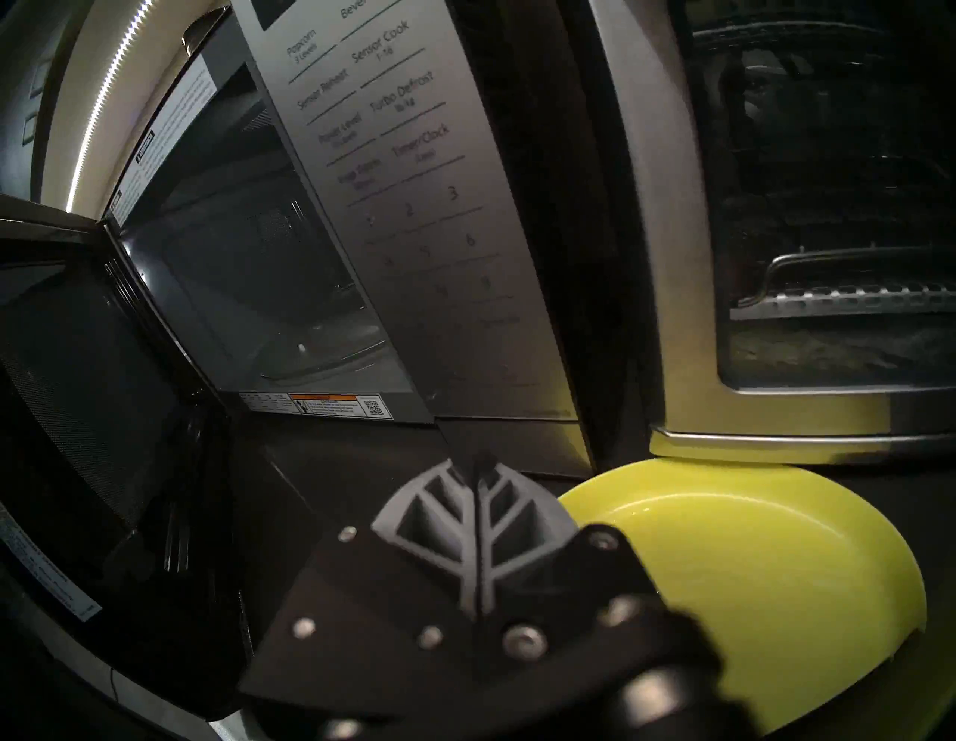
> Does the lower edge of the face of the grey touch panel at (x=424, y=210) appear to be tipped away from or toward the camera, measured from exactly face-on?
Away
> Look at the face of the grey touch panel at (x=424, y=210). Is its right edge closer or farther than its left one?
Closer
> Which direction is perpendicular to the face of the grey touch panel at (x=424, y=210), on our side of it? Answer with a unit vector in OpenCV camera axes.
[-0.39, 0.60, -0.70]
